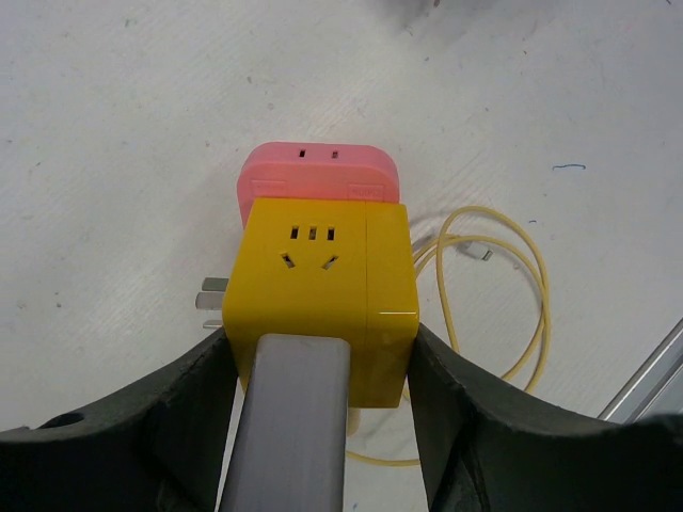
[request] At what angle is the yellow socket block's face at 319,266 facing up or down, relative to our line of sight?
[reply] 44° up.
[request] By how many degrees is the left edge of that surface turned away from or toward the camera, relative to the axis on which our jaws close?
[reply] 1° toward.
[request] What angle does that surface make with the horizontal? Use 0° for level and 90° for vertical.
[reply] 46°.
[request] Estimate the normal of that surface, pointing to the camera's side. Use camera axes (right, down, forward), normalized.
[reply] (0.01, -0.71, -0.70)
